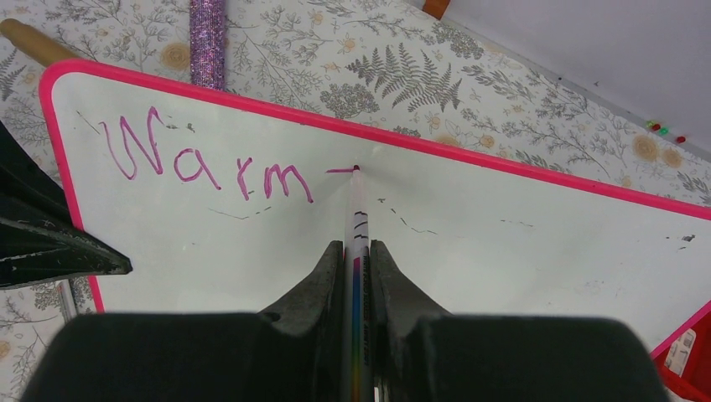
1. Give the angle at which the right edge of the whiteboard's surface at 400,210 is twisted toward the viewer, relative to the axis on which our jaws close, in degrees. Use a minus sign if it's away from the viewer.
5
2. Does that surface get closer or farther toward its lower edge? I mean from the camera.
Farther.
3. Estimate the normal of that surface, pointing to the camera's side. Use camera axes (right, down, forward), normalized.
x=-0.10, y=0.52, z=-0.85
